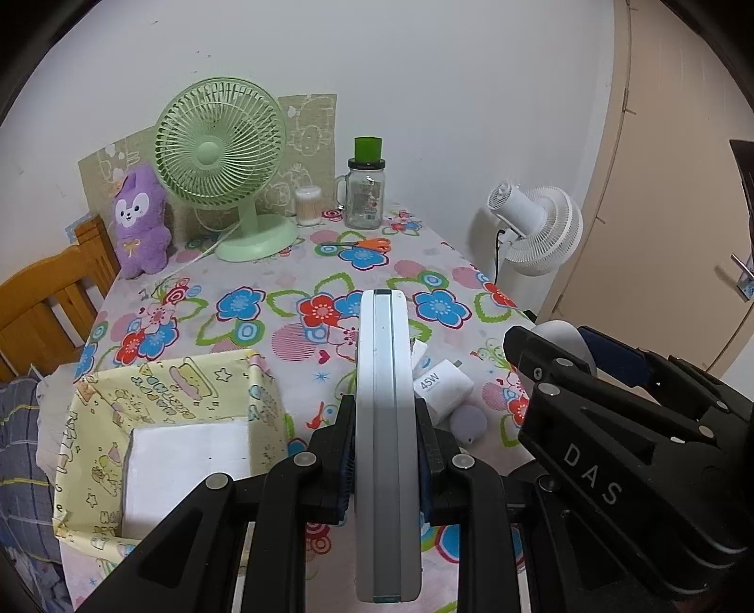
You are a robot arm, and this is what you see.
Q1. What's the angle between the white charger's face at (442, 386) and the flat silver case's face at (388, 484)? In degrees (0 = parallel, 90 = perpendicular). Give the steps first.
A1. Normal (right, down, forward): (0.08, -0.74, -0.67)
Other normal: (-0.04, -0.71, -0.70)
Result: 7°

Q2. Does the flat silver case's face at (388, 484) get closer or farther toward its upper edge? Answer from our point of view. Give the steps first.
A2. Normal (right, down, forward): (-0.04, -0.71, -0.70)
Result: Farther

